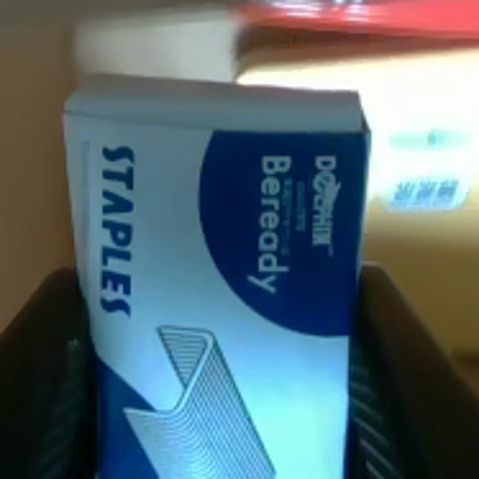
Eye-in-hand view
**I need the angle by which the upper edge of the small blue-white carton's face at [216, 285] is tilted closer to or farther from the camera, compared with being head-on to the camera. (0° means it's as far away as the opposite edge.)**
29° closer to the camera

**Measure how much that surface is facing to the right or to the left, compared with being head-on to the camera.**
0°

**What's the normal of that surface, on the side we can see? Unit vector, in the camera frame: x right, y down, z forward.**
x=0.02, y=0.44, z=-0.90

